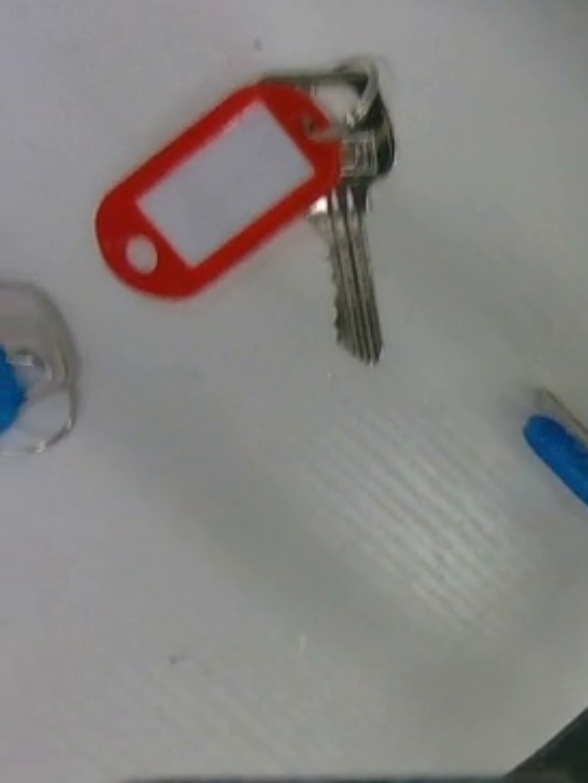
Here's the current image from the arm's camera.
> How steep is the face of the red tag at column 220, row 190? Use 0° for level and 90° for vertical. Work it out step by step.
Normal (right, down, forward): [-0.32, 0.13, -0.94]
Up: [-0.30, 0.08, -0.95]
Result: 3°
